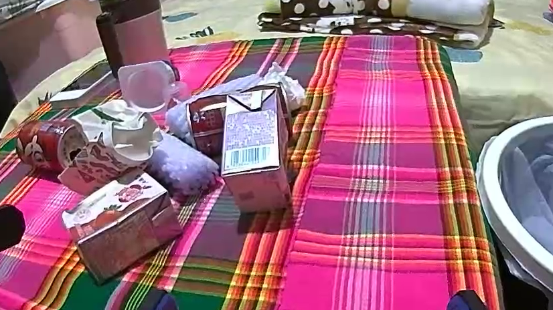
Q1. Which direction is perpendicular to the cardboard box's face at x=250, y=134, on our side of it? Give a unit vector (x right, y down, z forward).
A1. [-0.16, -0.59, -0.79]

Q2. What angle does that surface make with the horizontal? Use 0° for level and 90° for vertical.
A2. 22 degrees

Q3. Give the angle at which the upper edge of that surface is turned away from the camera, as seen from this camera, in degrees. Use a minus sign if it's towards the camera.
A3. 40

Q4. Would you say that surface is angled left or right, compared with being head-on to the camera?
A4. Left

